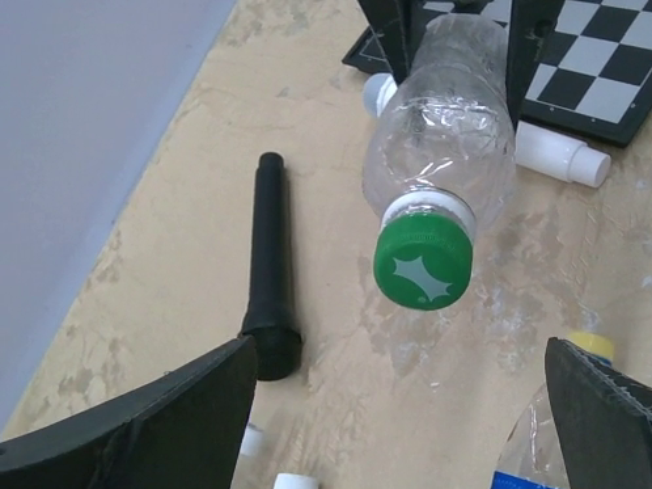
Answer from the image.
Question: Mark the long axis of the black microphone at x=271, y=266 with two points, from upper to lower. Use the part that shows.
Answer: x=269, y=152 and x=275, y=379

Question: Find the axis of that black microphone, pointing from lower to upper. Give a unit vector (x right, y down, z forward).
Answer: x=-0.08, y=-0.76, z=0.65

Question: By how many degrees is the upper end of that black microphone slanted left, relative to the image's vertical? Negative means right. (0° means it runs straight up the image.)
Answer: 2

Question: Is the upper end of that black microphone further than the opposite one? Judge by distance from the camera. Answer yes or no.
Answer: yes

